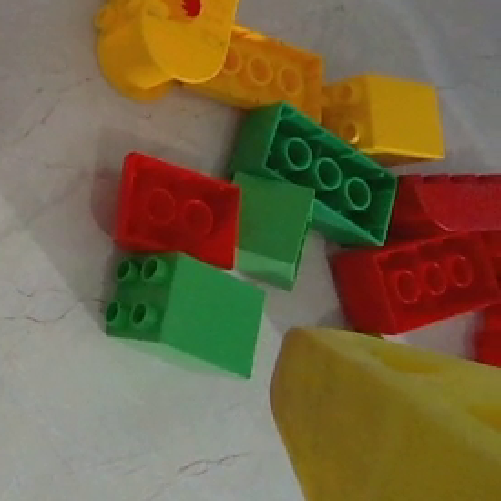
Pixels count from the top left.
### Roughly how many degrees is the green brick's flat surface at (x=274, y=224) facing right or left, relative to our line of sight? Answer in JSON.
{"direction": "right", "degrees": 1}

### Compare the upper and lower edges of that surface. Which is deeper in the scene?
upper

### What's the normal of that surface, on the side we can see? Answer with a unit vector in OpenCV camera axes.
x=-0.01, y=-0.33, z=-0.94

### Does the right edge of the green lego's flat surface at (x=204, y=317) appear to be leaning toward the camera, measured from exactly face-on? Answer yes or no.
no

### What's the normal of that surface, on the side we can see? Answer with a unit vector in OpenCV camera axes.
x=0.67, y=-0.07, z=-0.74

